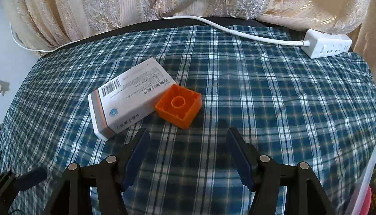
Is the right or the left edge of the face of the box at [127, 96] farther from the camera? Left
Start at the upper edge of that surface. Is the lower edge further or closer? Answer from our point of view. Closer
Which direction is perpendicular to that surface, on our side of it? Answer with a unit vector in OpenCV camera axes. (-0.11, -0.53, -0.84)
